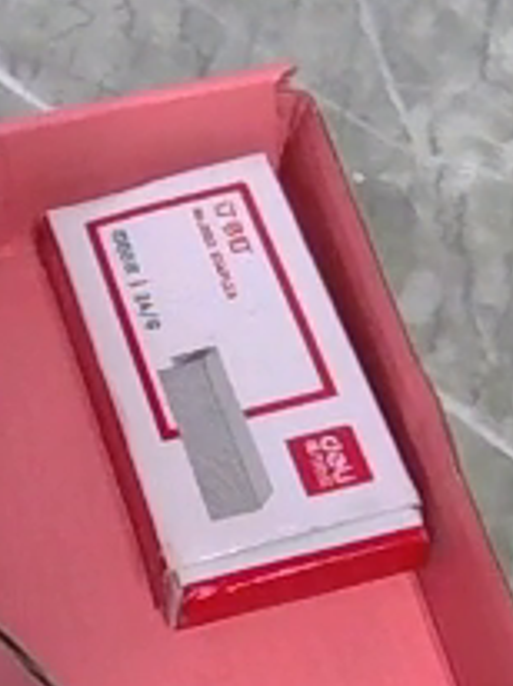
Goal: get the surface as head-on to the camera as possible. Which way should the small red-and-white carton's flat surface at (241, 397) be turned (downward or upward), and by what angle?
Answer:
Turn it 27 degrees down.
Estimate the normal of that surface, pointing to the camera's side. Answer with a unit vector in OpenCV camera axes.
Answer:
x=0.05, y=-0.48, z=-0.88
